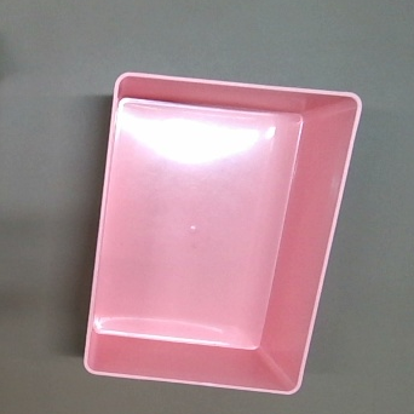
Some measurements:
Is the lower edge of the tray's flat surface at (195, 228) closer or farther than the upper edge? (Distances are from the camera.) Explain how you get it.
Normal (right, down, forward): x=0.23, y=0.12, z=-0.97
Result: Farther.
